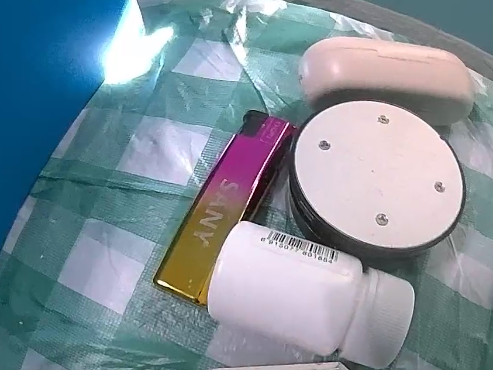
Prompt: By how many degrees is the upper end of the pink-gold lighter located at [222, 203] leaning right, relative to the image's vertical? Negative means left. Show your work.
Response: Ends: upper [277, 115]; lower [172, 295]
Result: 30

